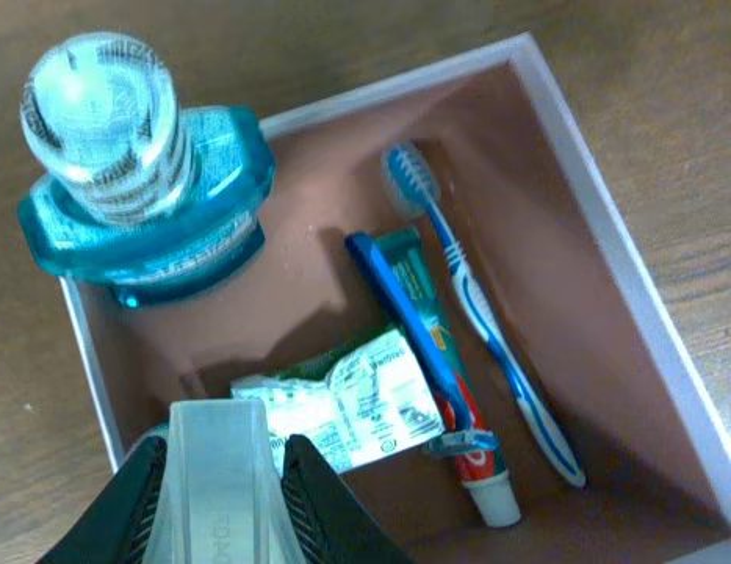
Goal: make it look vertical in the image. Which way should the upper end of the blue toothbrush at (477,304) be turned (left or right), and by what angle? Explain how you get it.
Ends: upper (394,146); lower (573,489)
Result: turn it 28 degrees right

